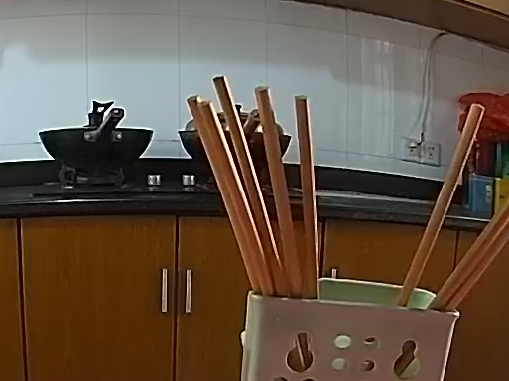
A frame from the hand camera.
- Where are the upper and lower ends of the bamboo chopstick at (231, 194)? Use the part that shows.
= (196, 96) and (264, 294)
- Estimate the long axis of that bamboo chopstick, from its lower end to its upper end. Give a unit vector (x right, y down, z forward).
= (-0.26, -0.87, -0.42)
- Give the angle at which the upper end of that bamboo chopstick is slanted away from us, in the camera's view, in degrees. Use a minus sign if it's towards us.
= -25
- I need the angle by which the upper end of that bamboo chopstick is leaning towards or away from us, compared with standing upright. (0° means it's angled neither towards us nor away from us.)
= 23° towards us
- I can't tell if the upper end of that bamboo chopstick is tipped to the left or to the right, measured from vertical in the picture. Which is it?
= to the left
